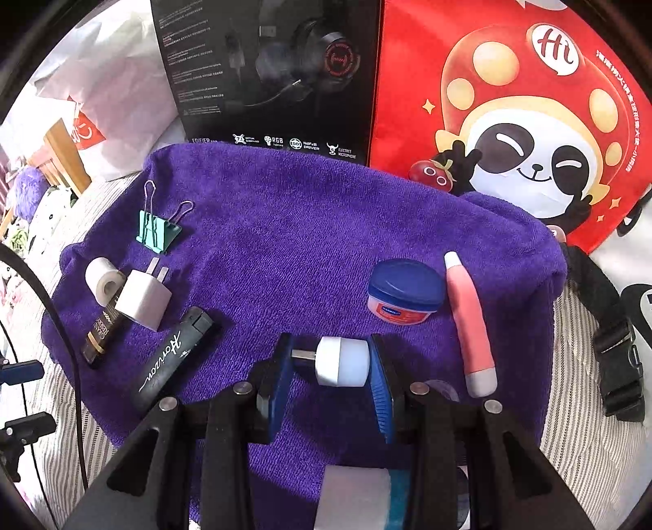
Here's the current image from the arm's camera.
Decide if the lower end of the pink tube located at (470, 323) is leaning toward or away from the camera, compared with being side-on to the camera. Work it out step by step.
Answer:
Ends: lower (484, 396); upper (449, 252)
Axis, upper to lower (right, down, forward): x=0.04, y=0.84, z=-0.54
Result: toward the camera
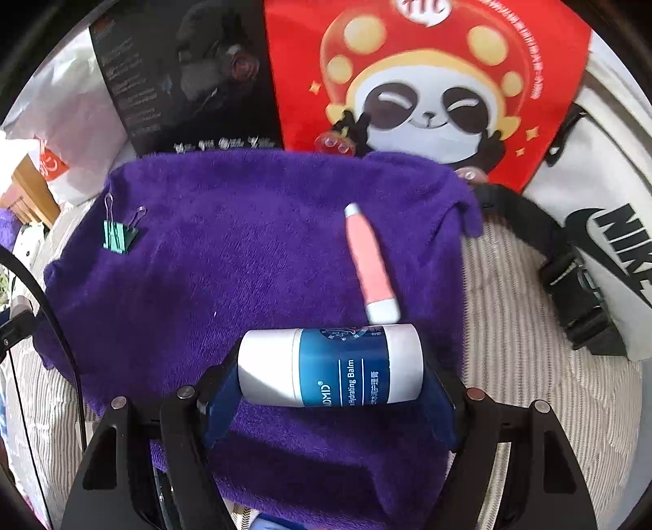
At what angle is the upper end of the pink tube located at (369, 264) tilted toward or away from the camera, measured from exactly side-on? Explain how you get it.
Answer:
Ends: upper (348, 204); lower (388, 325)
Axis, lower to upper (right, down, forward): x=-0.19, y=-0.84, z=0.51
Result: 30 degrees away from the camera
